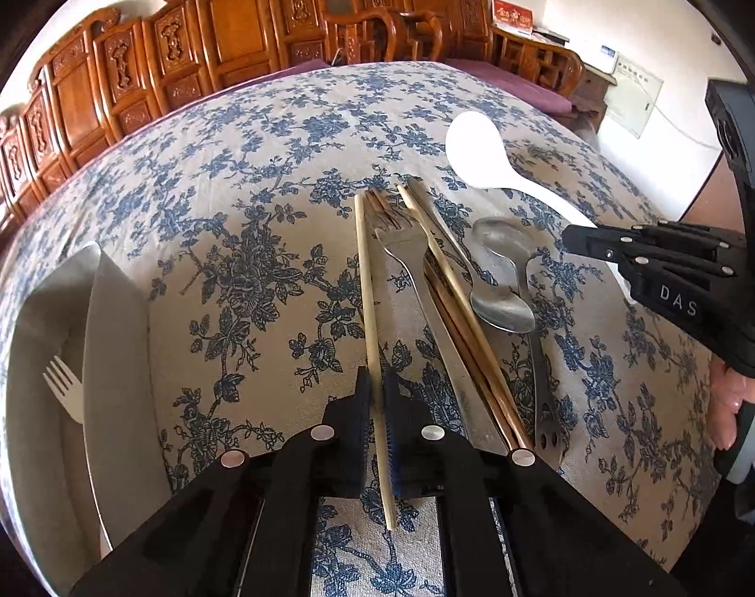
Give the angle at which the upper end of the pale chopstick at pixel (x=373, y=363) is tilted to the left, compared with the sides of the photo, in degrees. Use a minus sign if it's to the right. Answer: 5
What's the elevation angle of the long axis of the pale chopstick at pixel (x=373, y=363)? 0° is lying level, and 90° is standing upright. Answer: 1°.
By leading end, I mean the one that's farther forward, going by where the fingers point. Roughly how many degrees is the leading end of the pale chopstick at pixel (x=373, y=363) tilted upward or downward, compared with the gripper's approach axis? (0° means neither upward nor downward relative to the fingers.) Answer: Up by 45°.
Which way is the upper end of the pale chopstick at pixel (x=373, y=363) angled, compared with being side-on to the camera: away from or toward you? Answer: Away.
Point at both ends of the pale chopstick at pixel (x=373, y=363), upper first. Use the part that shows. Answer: (x=358, y=193) and (x=390, y=530)
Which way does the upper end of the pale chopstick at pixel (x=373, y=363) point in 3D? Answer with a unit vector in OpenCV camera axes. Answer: [-0.09, -0.85, 0.51]
